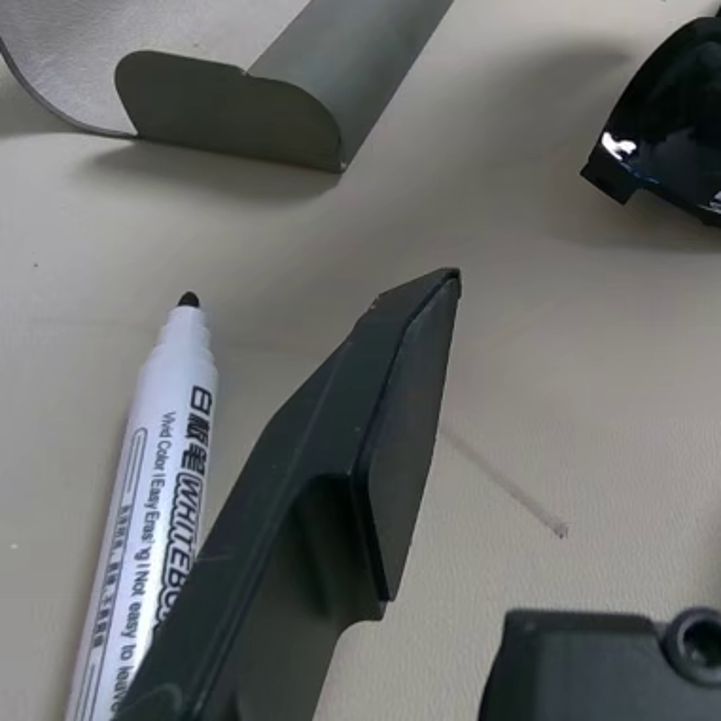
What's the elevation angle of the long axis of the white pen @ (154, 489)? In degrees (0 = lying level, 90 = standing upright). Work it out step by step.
Ends: upper (195, 294); lower (103, 720)
Axis, lower to upper (right, down, forward): x=0.00, y=-0.79, z=0.61
Up: x=-0.17, y=-0.57, z=-0.80
Result: 2°
